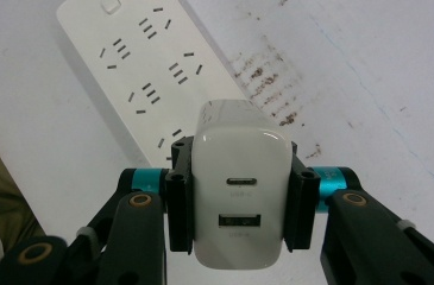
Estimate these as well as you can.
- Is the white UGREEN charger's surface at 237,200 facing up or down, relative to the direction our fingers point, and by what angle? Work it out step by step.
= Normal (right, down, forward): (0.03, 0.27, -0.96)
Fingers: (-0.05, -0.31, 0.95)
Result: 2 degrees up
